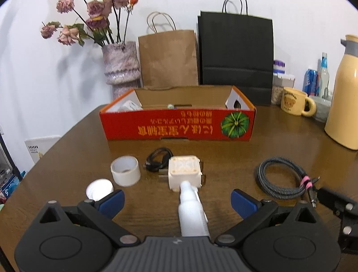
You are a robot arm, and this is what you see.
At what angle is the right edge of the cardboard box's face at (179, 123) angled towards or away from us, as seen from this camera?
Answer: 6 degrees towards
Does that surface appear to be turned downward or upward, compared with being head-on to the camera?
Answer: down
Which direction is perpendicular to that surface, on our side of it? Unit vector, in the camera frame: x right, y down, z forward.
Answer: (-0.10, 0.52, -0.85)
